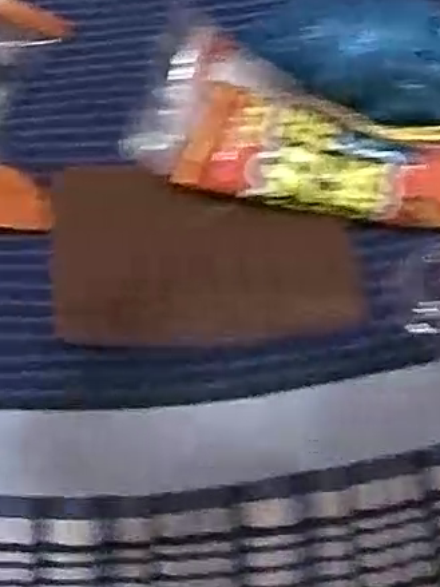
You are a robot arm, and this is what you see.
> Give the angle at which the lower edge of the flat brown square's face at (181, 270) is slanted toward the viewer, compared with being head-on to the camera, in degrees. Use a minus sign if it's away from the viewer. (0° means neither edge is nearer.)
21
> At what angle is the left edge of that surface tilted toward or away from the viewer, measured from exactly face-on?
0°.
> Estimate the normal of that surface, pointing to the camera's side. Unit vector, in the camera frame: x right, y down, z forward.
(0.03, -0.33, -0.94)
